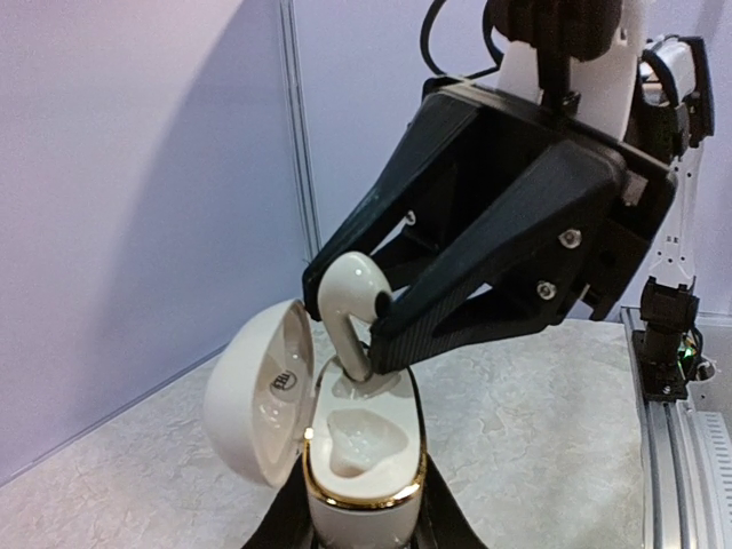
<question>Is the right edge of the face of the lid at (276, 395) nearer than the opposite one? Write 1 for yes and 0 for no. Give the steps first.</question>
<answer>Normal (right, down, forward): (0.94, -0.13, -0.32)
Result: 0</answer>
